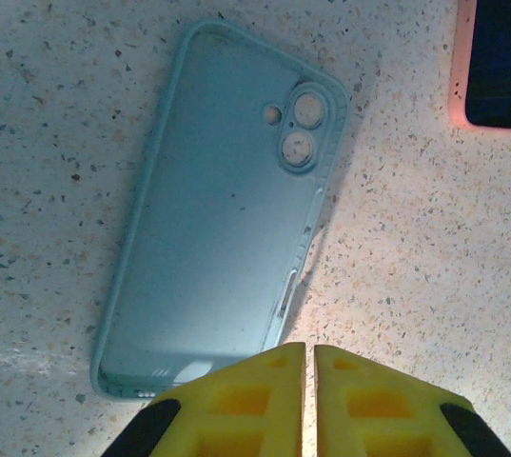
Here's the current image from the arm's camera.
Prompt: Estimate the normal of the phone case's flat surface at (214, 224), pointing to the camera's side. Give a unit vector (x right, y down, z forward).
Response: [0.36, 0.20, -0.91]

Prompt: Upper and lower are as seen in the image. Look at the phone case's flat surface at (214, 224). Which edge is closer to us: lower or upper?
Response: The upper edge

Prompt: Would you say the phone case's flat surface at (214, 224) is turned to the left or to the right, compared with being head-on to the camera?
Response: To the right

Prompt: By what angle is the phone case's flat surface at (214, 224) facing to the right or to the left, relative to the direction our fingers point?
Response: To the right by 31 degrees

